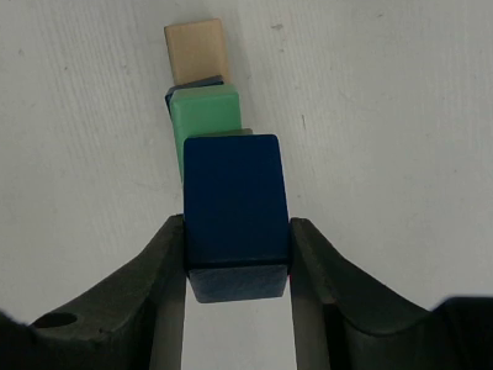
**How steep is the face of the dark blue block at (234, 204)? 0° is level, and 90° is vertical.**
43 degrees

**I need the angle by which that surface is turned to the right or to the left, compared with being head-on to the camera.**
1 degree right

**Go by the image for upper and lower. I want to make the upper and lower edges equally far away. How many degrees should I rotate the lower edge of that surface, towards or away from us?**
turn it 22 degrees away from us

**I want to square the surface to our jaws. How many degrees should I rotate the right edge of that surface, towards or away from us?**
turn it 3 degrees towards us

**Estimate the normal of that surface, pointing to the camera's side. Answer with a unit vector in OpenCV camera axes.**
x=0.04, y=-0.41, z=-0.91

